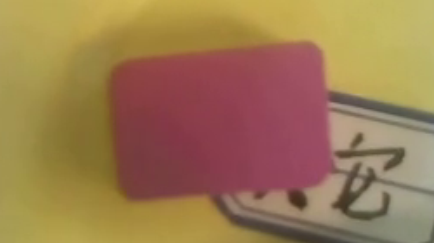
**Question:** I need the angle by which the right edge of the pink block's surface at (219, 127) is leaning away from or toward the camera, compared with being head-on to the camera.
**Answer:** Away from the camera by 5°.

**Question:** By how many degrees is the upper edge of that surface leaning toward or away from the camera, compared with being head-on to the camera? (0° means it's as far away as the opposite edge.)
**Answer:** Away from the camera by 1°.

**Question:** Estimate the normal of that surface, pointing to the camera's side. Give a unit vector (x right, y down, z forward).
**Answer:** [0.08, -0.02, -1.00]

